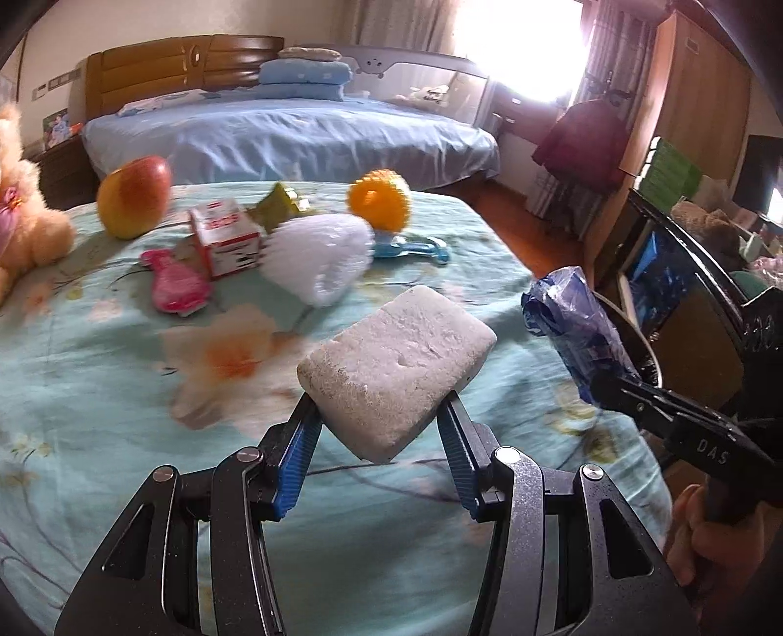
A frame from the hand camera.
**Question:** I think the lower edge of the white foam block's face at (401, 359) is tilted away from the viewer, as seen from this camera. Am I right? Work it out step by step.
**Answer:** Normal (right, down, forward): [0.13, -0.70, -0.70]
Result: No

